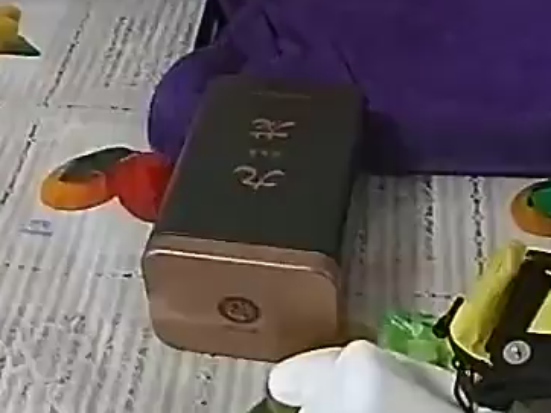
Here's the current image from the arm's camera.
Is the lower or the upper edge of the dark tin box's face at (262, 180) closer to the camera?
Lower

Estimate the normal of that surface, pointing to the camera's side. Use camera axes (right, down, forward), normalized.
(-0.04, -0.71, -0.70)

